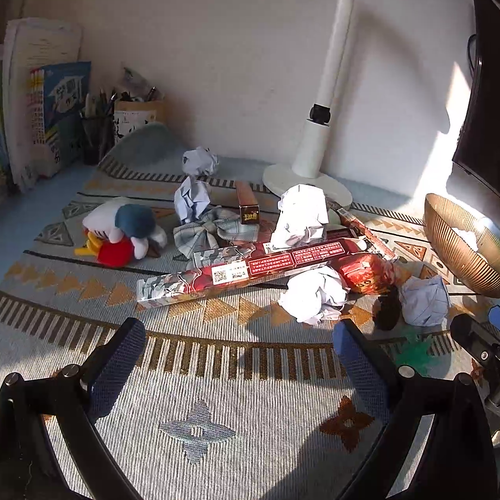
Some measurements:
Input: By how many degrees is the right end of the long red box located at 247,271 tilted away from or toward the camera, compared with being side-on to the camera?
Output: 0 degrees
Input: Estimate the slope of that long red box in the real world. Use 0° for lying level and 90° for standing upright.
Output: 20 degrees
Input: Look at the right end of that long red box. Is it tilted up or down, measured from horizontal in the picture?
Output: up
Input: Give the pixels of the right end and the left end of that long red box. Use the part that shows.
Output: 357,241 and 136,297
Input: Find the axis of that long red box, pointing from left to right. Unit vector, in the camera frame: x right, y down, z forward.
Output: [0.97, -0.24, 0.03]
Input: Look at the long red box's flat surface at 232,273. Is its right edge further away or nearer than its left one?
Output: nearer
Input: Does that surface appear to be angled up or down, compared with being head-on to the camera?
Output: up
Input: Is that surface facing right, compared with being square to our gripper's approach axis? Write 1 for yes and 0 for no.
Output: 0
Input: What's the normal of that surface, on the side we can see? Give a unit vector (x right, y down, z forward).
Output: [-0.07, -0.46, -0.89]
